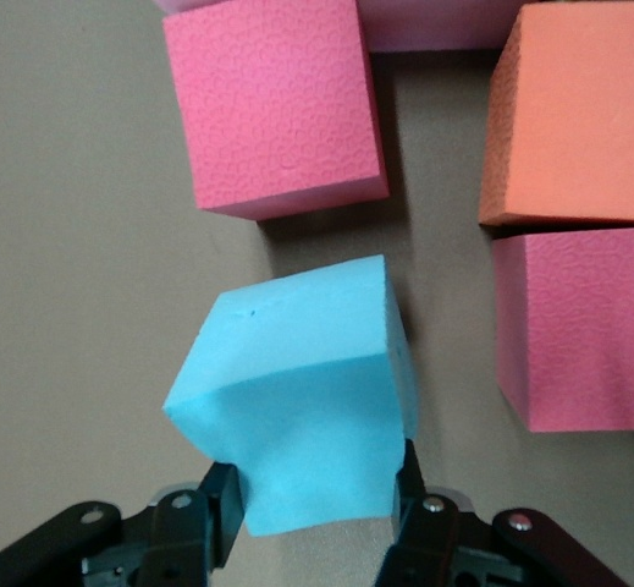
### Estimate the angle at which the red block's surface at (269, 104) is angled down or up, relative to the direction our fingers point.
2° down.

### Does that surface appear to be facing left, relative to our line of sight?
Yes.

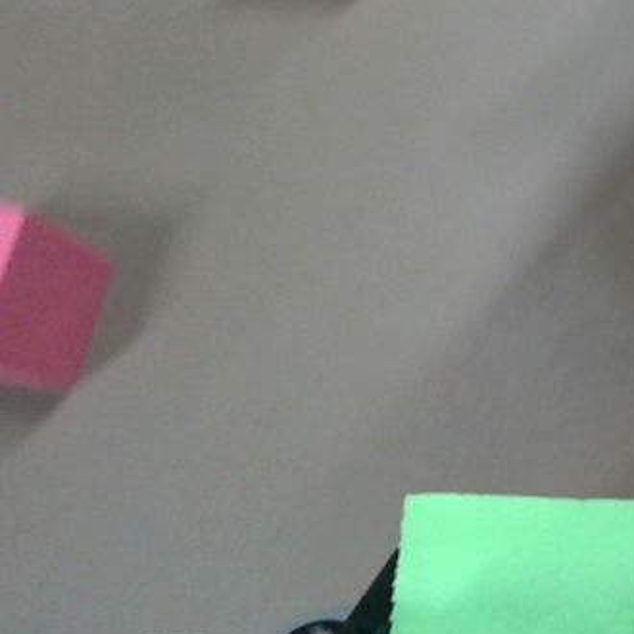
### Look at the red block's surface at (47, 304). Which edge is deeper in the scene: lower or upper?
Lower.

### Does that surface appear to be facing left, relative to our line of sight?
No.

